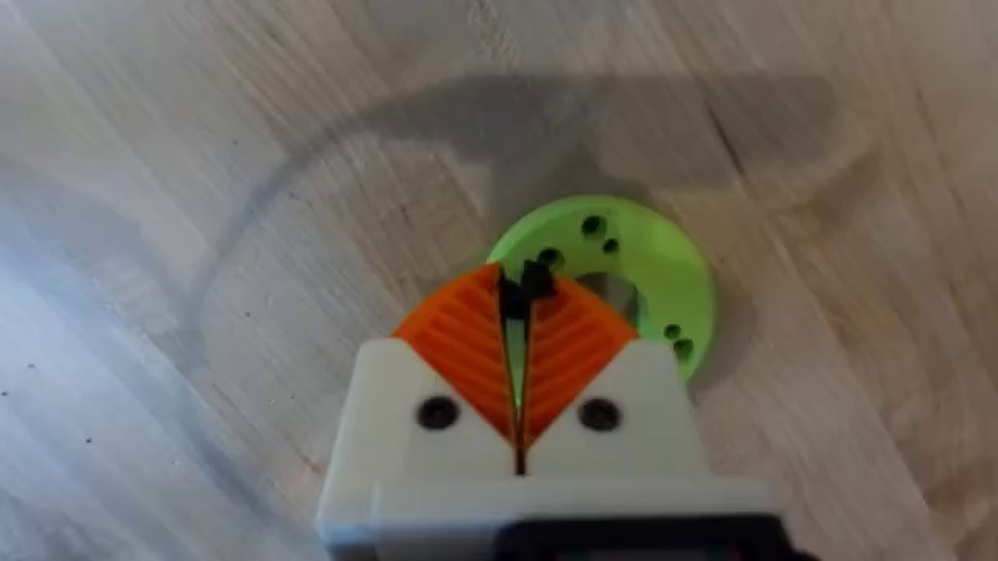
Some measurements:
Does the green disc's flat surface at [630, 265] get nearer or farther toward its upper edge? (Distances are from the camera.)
nearer
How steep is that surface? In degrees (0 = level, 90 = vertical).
2 degrees
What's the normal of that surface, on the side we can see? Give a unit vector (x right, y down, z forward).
(0.01, 0.24, -0.97)
